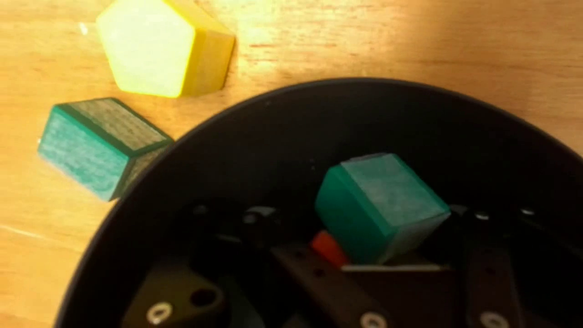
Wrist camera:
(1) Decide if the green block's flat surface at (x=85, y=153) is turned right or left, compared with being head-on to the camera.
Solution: Left.
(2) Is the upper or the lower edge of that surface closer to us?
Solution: Upper.
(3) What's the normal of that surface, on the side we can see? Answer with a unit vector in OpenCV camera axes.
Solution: [-0.19, 0.26, -0.95]
